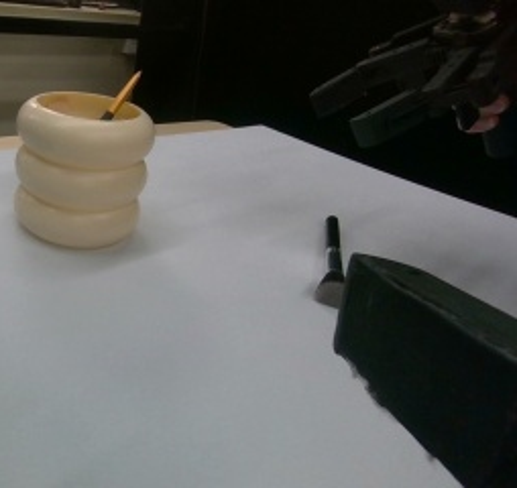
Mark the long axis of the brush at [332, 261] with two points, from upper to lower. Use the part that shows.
[333, 216] and [331, 307]
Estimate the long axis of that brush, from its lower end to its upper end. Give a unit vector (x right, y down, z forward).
[0.14, -0.38, 0.91]
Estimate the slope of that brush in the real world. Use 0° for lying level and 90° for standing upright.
2 degrees
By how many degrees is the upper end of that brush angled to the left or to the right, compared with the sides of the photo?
2 degrees right
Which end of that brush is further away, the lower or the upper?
upper
